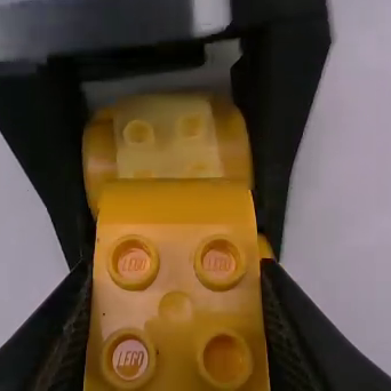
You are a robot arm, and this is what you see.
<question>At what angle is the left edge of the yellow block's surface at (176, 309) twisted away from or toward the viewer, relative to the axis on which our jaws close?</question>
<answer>0 degrees</answer>
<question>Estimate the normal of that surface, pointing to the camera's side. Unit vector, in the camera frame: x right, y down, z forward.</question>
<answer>(0.02, -0.33, -0.94)</answer>
